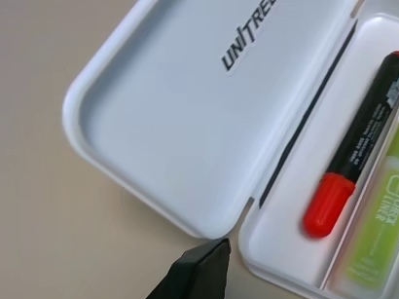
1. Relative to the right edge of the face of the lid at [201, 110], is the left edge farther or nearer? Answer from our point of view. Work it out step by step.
Normal (right, down, forward): (0.64, 0.04, -0.77)
Result: nearer
